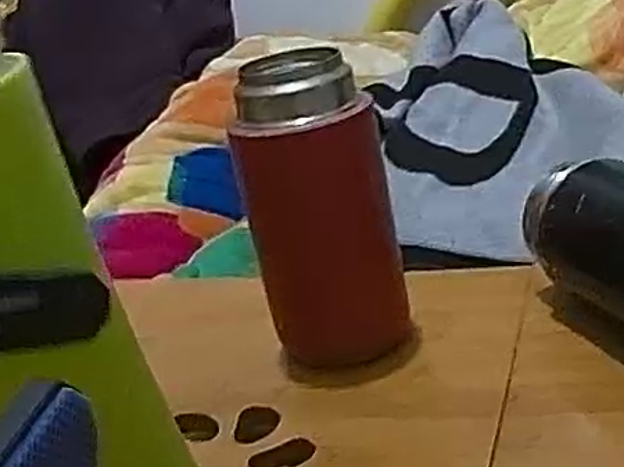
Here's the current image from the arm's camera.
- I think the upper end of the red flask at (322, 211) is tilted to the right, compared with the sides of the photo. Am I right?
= No
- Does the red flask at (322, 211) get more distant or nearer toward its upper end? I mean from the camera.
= Nearer
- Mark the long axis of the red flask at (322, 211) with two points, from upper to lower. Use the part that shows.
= (290, 49) and (358, 372)
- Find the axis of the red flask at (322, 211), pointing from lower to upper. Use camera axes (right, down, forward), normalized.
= [-0.20, -0.92, -0.34]
